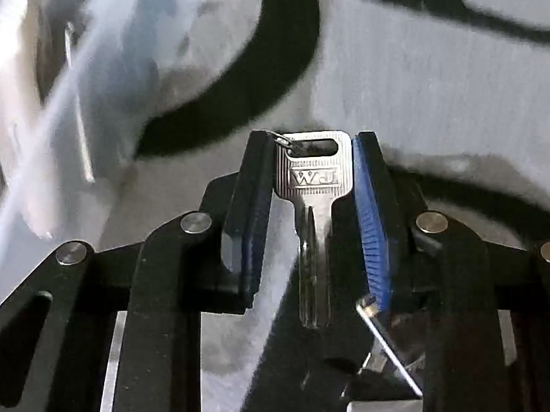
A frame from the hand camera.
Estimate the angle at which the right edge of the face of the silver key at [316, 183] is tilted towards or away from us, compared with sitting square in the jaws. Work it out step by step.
Normal (right, down, forward): x=-0.21, y=-0.09, z=-0.97
Line between the fingertips: x=1.00, y=0.02, z=-0.08
Result: Towards us by 8°
